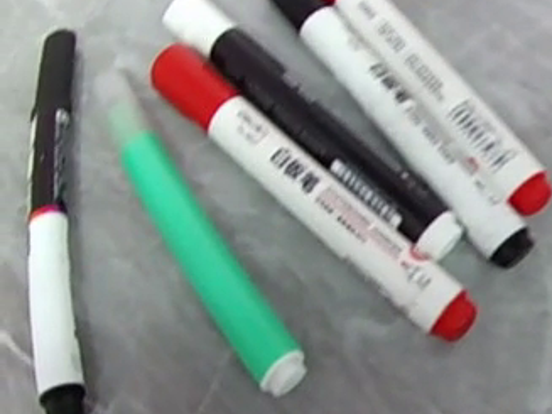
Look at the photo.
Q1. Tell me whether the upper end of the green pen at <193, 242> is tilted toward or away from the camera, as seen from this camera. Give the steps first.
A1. Ends: upper <110, 92>; lower <293, 389>
Axis, lower to upper (right, down, forward): (-0.55, -0.72, 0.43)
Result: away

